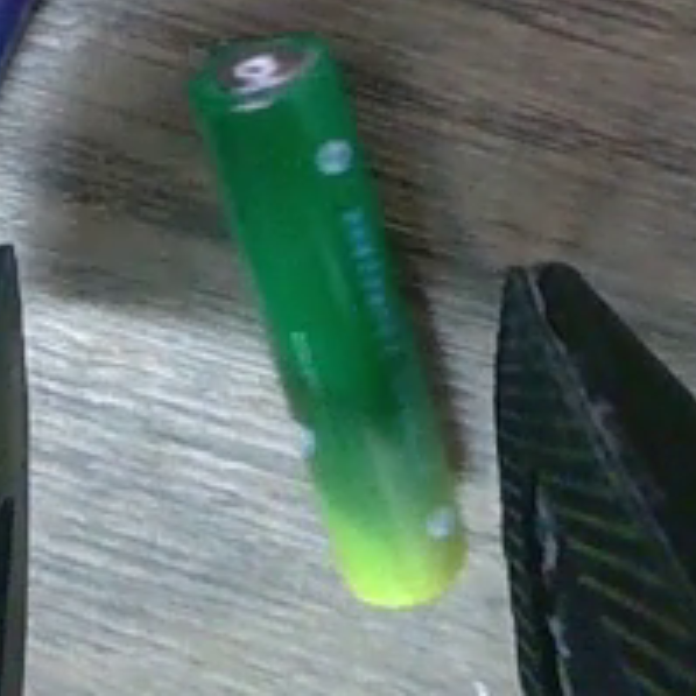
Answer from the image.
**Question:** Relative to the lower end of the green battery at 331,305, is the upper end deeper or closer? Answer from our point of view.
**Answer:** Closer.

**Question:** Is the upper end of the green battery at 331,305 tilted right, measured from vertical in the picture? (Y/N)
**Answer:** N

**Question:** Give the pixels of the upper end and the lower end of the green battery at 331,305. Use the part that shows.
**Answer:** 249,38 and 422,604

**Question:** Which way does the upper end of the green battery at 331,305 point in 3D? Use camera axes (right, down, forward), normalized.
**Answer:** [-0.25, -0.80, -0.55]

